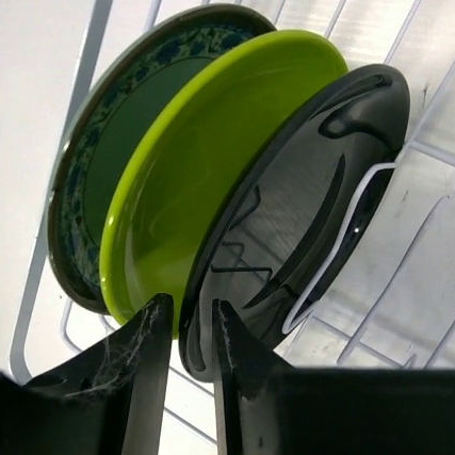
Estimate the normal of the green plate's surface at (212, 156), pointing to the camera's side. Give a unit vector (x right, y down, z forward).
[0.64, 0.50, -0.58]
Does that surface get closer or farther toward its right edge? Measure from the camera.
Farther
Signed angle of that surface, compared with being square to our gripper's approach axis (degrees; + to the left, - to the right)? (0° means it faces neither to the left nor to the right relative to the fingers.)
-39
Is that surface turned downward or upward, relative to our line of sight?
Downward
